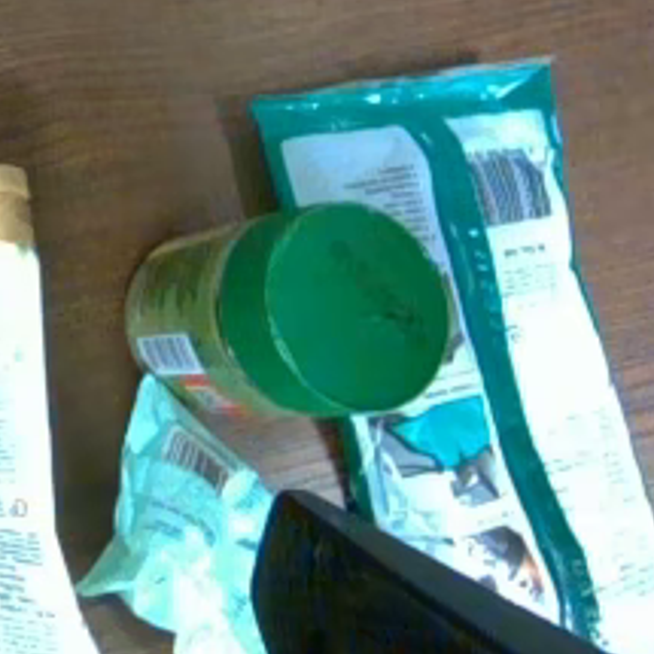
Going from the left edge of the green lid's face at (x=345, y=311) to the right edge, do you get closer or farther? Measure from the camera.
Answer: farther
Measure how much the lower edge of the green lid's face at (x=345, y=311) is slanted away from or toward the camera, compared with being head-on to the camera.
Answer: toward by 7°
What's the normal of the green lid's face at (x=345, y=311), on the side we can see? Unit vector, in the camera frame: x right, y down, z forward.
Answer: [0.63, -0.09, -0.77]
